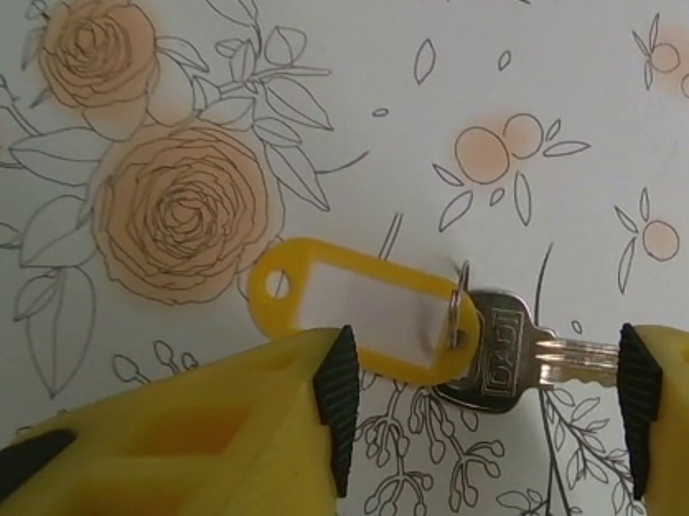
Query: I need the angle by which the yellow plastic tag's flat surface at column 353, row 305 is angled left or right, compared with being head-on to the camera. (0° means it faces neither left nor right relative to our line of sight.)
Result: Left by 10 deg
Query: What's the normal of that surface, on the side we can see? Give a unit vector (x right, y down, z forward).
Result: x=-0.19, y=0.05, z=-0.98
